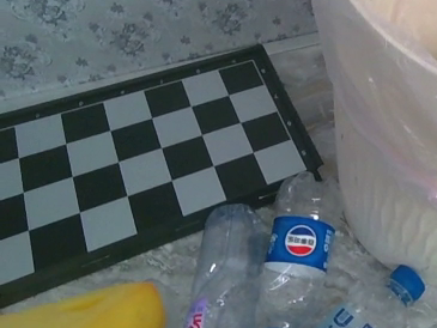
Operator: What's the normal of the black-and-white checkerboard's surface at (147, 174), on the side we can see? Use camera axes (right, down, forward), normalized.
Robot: [-0.16, -0.51, -0.84]
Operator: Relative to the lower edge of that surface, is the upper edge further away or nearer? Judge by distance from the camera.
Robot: further away
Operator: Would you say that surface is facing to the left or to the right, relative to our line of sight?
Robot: to the left
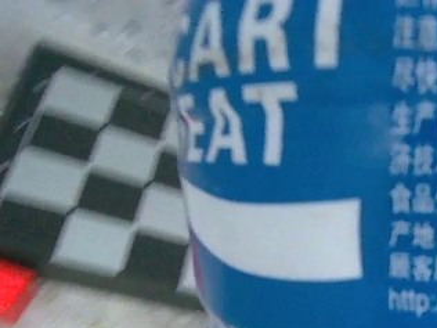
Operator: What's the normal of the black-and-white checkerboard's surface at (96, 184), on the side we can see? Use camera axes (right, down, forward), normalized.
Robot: [0.16, -0.60, -0.79]
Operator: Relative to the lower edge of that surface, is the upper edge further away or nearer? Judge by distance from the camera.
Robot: further away
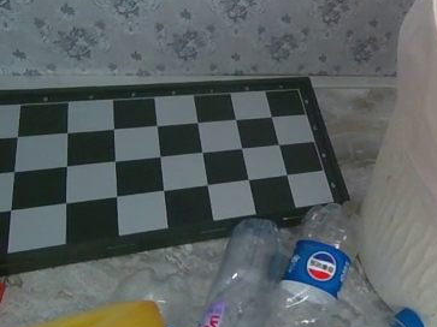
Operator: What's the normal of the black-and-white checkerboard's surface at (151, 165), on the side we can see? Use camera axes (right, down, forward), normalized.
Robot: [0.01, -0.56, -0.83]
